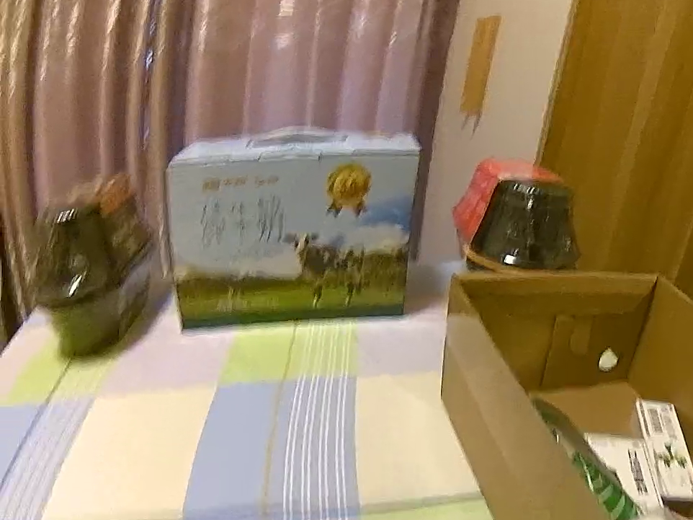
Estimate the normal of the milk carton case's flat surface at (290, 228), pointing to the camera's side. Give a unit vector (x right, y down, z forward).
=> x=0.03, y=0.37, z=-0.93
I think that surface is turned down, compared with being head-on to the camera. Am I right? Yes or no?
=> Yes.
